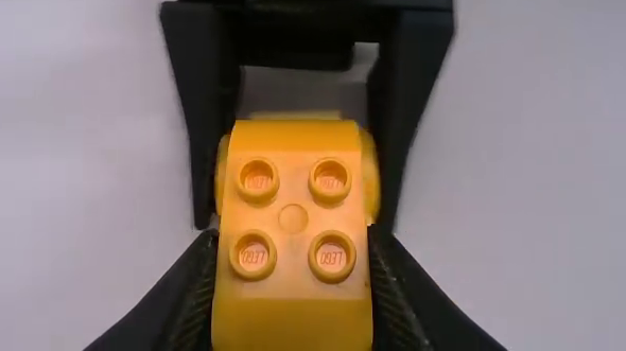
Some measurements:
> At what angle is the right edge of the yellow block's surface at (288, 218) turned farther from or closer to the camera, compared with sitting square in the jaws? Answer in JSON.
{"direction": "none", "degrees": 0}
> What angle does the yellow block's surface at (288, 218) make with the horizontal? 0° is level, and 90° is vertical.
6 degrees.
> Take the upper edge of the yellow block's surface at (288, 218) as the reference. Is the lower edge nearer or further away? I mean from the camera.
Nearer.
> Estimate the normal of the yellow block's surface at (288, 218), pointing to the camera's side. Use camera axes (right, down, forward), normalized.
[0.02, -0.35, -0.94]
